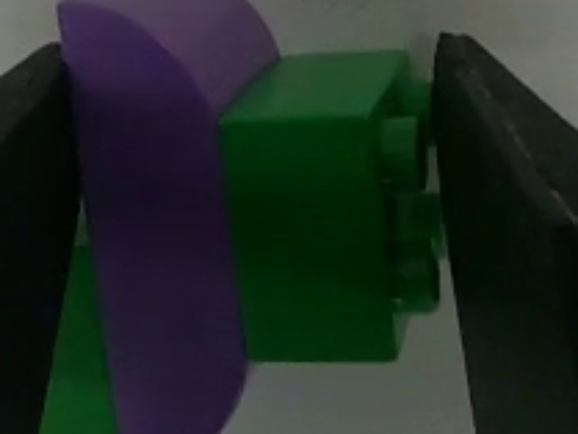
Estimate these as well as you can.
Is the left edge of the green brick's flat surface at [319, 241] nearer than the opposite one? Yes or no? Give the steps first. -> Normal (right, down, forward): (-0.21, 0.40, -0.89)
Result: No.
